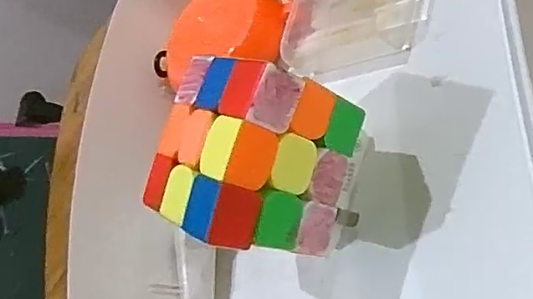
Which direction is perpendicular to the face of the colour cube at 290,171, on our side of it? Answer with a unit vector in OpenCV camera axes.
[0.58, 0.13, -0.80]
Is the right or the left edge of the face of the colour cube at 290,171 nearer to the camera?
Left
